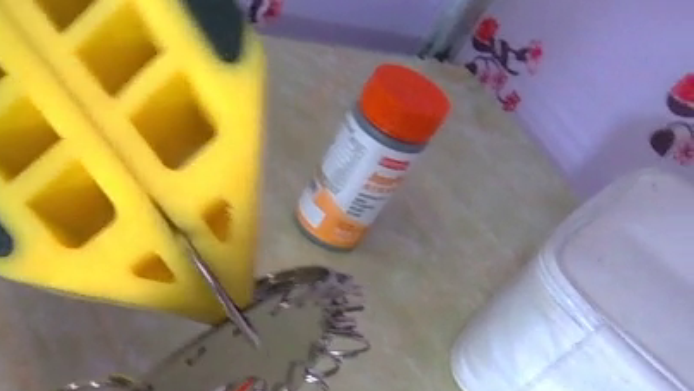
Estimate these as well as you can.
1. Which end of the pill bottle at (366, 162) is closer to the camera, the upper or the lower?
Upper
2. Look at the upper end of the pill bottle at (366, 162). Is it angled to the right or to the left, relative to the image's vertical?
Right
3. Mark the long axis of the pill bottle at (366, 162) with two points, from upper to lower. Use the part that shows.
(424, 75) and (314, 240)
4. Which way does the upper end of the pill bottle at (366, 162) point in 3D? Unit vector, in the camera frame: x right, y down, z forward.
(0.49, -0.75, -0.46)
